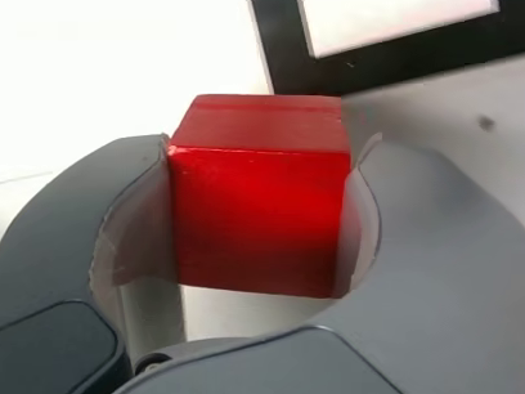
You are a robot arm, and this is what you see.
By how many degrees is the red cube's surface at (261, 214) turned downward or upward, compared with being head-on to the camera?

28 degrees down

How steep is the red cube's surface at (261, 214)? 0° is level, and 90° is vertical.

4 degrees

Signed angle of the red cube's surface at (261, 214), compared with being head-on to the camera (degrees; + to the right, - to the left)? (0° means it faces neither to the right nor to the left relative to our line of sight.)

-4

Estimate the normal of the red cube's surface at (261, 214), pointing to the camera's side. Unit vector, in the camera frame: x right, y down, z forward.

(-0.06, 0.43, -0.90)

